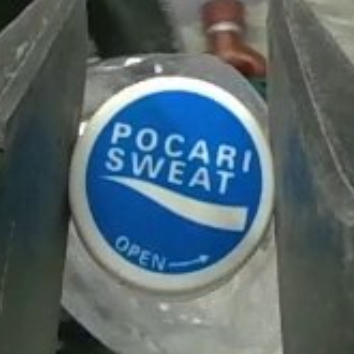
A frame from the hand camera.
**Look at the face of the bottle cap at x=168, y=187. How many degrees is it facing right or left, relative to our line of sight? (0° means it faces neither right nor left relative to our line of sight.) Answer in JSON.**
{"direction": "left", "degrees": 3}

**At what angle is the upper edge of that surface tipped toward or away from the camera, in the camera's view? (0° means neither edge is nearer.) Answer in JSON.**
{"direction": "toward", "degrees": 4}

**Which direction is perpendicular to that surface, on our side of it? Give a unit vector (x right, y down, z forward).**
(-0.05, 0.06, -1.00)

